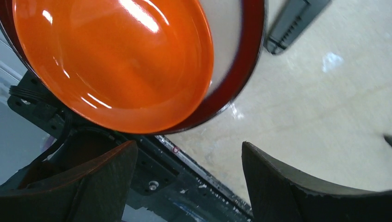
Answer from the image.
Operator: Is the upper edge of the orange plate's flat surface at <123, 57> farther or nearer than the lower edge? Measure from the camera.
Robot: nearer
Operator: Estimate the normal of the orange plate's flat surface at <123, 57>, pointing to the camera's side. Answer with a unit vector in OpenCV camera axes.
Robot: [-0.06, 0.52, -0.85]
